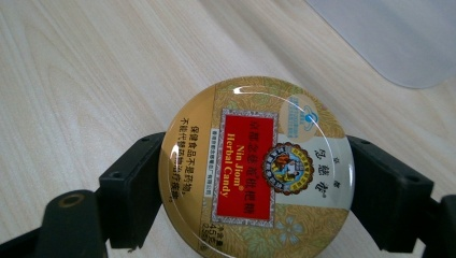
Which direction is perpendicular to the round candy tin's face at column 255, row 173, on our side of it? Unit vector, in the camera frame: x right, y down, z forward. [-0.02, -0.26, -0.97]
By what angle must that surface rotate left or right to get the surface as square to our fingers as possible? Turn it right by 2 deg
